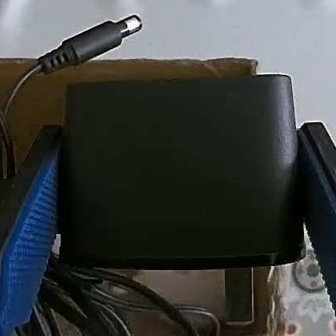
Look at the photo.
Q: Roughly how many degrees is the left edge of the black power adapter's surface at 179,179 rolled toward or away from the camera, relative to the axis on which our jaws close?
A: 3 deg away from the camera
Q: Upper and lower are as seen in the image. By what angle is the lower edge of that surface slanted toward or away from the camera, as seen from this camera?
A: 2 deg away from the camera
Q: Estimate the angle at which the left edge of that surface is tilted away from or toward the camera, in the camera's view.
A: 3 deg away from the camera
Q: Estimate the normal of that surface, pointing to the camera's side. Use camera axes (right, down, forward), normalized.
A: [-0.08, 0.01, -1.00]
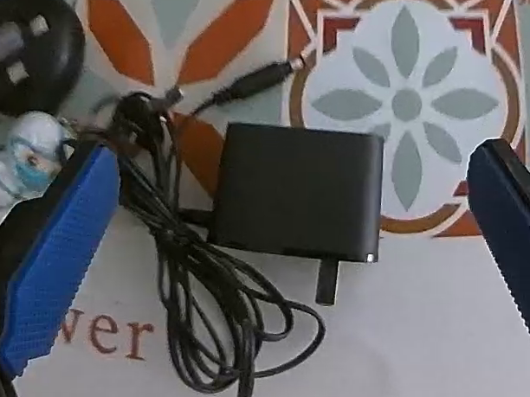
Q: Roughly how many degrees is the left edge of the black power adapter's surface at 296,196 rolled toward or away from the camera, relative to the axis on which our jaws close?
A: 6 deg away from the camera
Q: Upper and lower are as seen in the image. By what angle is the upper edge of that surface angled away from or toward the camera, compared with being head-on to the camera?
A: 3 deg away from the camera
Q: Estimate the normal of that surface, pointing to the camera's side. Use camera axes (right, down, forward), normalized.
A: [-0.14, -0.05, -0.99]
